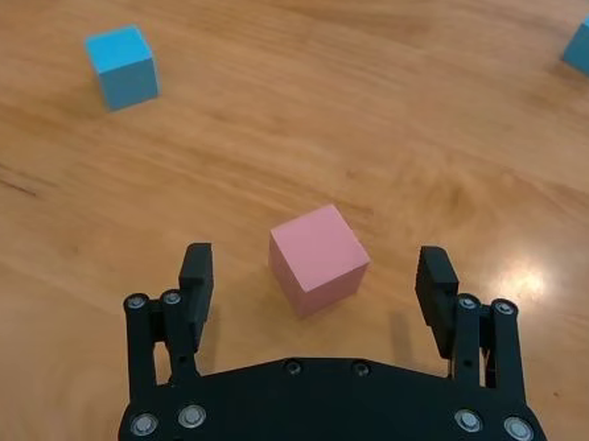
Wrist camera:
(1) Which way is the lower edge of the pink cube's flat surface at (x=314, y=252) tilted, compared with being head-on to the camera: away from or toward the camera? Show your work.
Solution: Normal (right, down, forward): (0.08, -0.54, -0.84)
Result: toward
